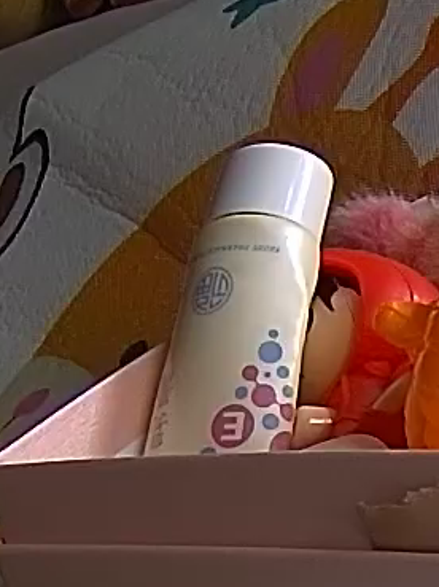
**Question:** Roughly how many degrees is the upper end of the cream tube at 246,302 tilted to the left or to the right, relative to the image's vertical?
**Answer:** right by 11 degrees

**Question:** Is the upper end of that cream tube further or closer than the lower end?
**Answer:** further

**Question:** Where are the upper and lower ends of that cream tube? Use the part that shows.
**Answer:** 282,143 and 218,462

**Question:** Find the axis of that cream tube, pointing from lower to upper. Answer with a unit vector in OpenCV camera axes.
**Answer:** [0.15, -0.90, 0.40]

